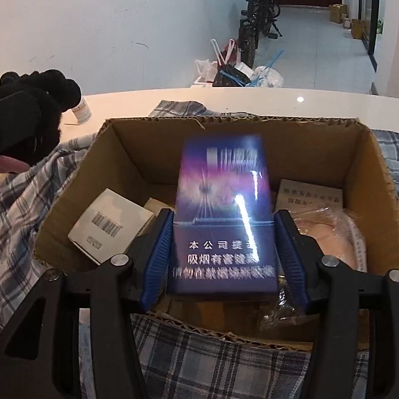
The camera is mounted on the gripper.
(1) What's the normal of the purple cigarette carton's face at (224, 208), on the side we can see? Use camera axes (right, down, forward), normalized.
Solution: (-0.15, -0.45, -0.88)
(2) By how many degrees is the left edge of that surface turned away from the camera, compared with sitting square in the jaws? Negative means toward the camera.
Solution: 4
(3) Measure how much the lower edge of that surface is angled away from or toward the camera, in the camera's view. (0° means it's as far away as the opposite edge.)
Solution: 24 degrees toward the camera
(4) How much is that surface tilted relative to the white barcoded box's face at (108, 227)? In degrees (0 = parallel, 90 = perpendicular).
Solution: 7 degrees
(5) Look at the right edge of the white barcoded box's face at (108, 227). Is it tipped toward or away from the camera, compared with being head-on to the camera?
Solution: toward the camera
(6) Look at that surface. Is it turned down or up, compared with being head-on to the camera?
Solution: up
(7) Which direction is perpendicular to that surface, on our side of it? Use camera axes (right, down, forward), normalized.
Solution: (-0.18, -0.54, -0.82)
